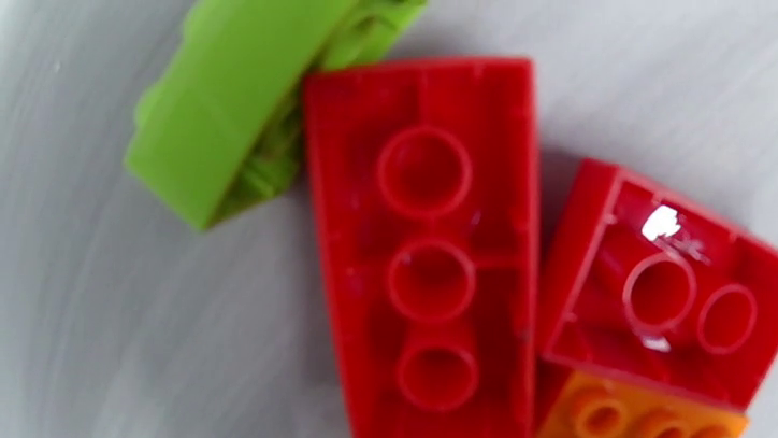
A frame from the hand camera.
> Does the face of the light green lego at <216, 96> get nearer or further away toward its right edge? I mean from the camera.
Nearer.
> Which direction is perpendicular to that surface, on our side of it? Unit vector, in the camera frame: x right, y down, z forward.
[-0.14, 0.20, -0.97]
